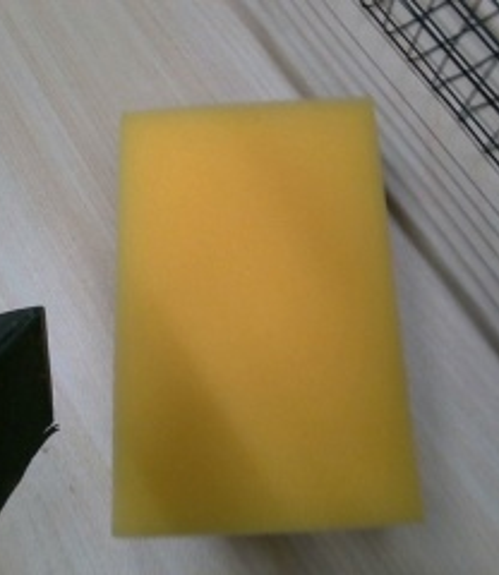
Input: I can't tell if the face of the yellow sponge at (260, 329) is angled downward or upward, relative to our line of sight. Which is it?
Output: Upward.
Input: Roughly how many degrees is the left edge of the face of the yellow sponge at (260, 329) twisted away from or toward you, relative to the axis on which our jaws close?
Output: 3° away from me.
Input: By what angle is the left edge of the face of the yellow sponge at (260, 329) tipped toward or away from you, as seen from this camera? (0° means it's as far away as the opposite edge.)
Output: 0°.
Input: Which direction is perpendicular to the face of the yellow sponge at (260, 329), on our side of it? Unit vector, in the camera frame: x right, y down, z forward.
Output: (-0.02, -0.23, -0.97)
